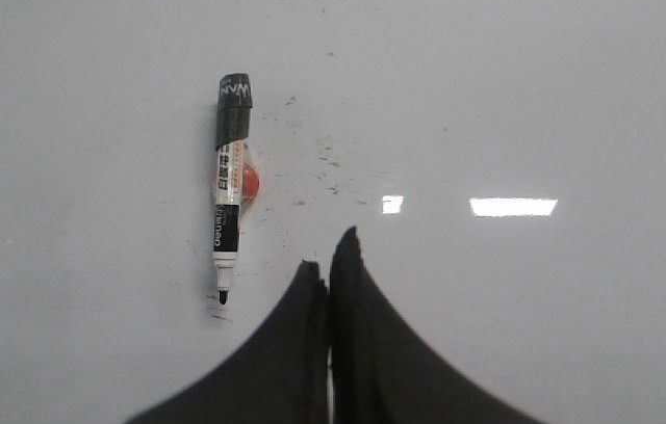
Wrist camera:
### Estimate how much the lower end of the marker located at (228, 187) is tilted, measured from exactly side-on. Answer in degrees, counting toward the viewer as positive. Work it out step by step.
Ends: lower (221, 303); upper (234, 73)
Axis, upper to lower (right, down, forward): (-0.04, 1.00, -0.01)
Result: 3

